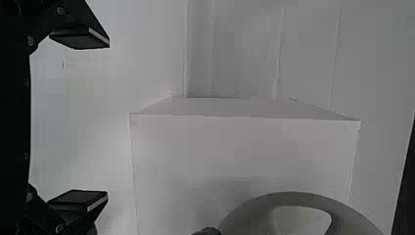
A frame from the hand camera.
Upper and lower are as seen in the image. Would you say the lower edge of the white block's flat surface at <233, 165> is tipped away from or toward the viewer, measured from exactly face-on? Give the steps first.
Normal (right, down, forward): x=-0.07, y=0.19, z=-0.98
Result: away

